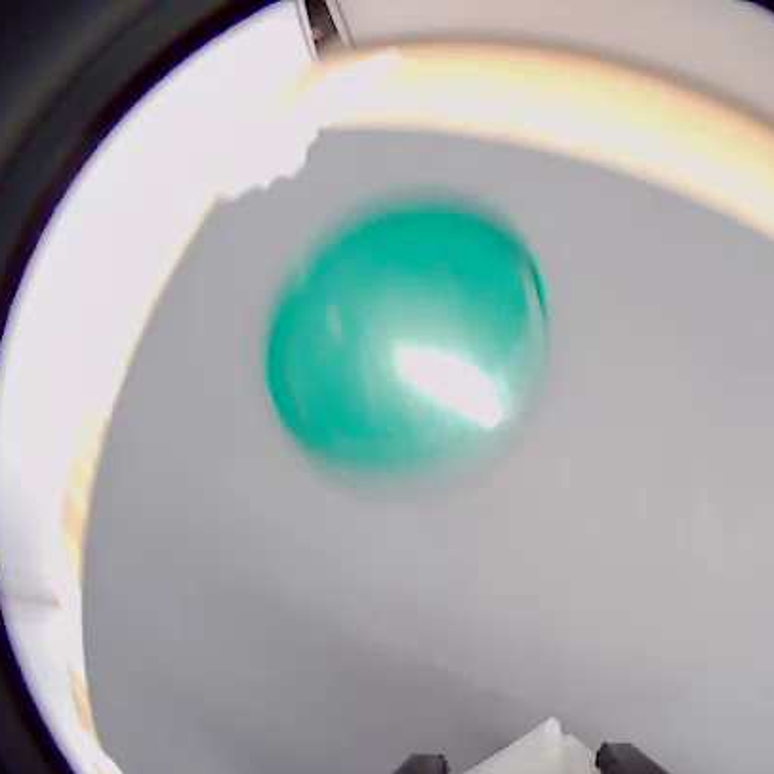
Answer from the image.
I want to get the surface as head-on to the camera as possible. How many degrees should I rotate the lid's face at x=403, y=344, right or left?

turn it right by 14 deg

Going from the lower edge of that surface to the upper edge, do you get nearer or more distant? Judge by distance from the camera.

more distant

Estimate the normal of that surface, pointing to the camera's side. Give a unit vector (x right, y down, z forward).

(-0.25, -0.29, -0.92)

